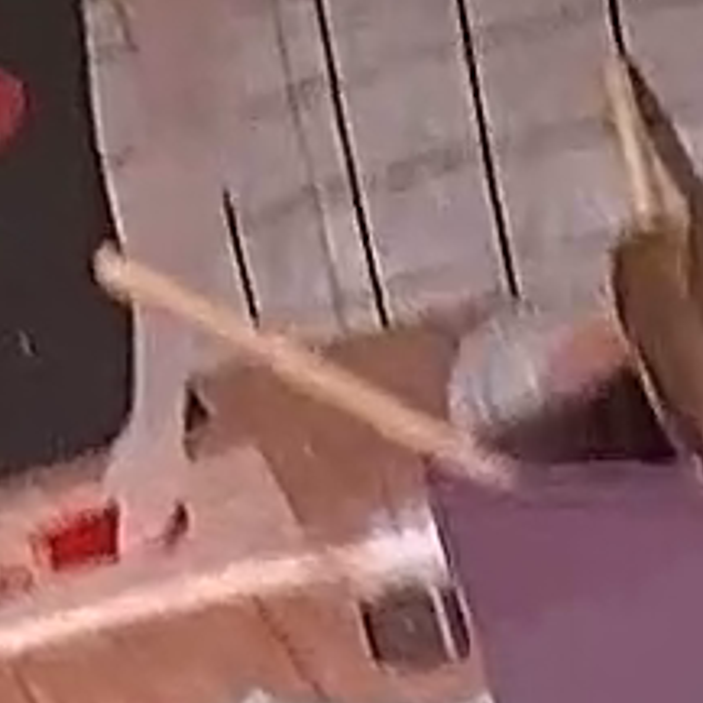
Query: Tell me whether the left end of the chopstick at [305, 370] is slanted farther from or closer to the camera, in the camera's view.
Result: Farther.
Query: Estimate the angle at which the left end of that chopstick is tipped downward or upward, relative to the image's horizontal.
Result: Up by 28°.
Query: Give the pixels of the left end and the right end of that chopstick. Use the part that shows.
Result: [91, 258] and [520, 489]
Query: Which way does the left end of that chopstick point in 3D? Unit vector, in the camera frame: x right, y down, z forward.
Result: x=-0.85, y=-0.50, z=0.16
